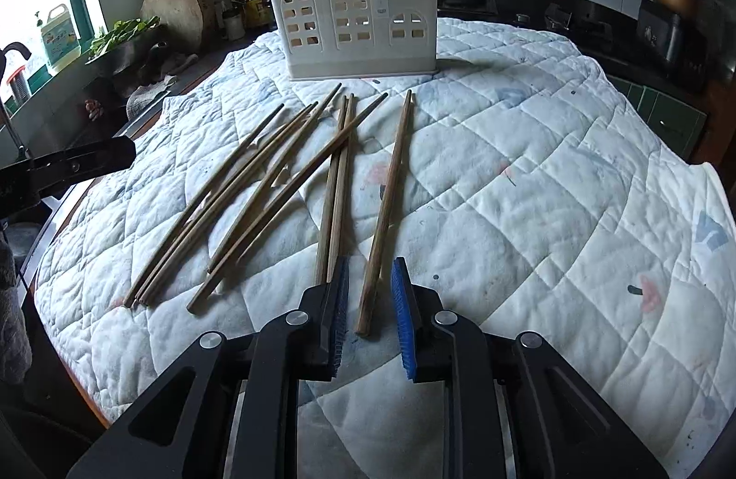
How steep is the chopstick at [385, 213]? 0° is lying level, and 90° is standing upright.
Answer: 0°
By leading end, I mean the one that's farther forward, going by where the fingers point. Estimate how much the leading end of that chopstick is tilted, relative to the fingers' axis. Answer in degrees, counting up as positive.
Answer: 33
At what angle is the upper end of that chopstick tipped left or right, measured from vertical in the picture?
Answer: 12° right
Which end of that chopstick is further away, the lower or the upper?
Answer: upper
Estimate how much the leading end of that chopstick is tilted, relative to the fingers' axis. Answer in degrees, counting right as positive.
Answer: 14
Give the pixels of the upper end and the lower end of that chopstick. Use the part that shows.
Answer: [409, 90] and [358, 335]
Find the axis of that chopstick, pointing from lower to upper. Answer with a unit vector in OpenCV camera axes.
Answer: (0.20, -0.82, 0.54)
